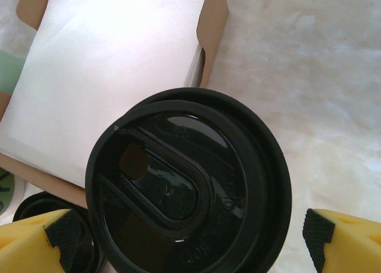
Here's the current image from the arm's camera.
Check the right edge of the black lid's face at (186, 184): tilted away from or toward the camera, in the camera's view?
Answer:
Toward.
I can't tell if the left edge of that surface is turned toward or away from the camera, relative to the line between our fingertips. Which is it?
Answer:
Away.
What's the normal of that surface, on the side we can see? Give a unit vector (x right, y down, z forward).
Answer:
[-0.34, -0.14, -0.93]
